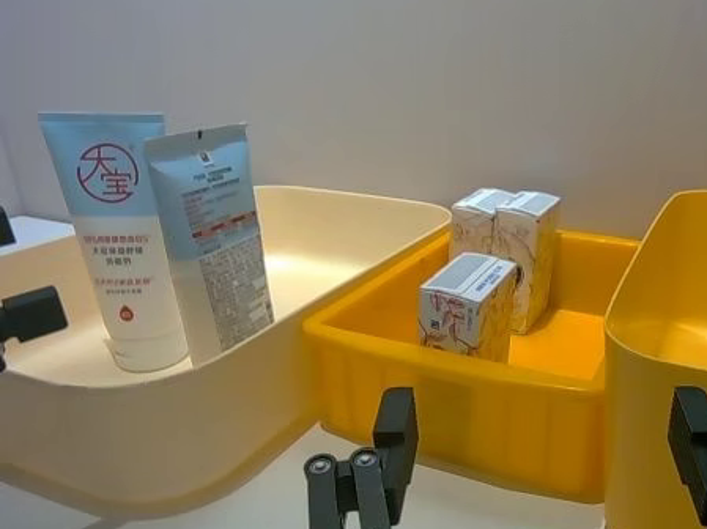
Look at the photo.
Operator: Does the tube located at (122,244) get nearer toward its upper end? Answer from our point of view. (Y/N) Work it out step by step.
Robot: Ends: upper (91,111); lower (152,370)
Axis, lower to upper (right, down, forward): x=-0.12, y=-0.97, z=-0.21
Result: Y
